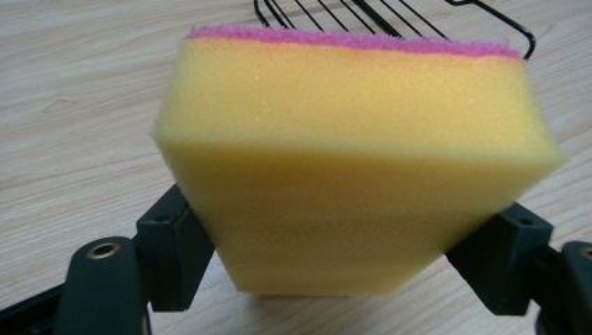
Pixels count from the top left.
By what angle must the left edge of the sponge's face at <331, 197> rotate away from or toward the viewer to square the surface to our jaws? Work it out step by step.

Normal (right, down, forward): x=-0.03, y=0.82, z=-0.57
Line between the fingertips: x=1.00, y=0.00, z=0.00
Result: turn it toward the viewer by 2°

